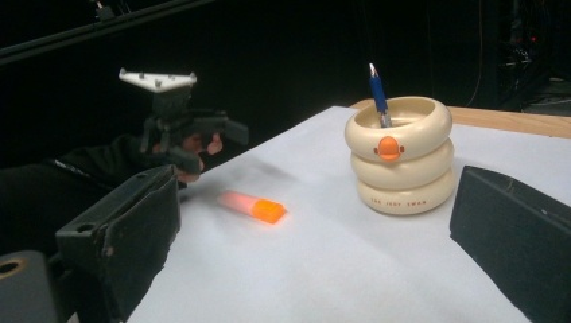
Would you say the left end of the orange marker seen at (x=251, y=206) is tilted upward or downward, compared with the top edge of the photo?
Upward.

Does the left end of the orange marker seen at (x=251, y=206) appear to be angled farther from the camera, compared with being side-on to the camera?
Yes.

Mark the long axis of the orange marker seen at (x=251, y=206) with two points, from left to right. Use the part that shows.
(x=219, y=195) and (x=283, y=216)

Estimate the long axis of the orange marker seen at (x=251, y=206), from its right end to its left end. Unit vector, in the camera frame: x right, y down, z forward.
x=-0.74, y=-0.12, z=0.66

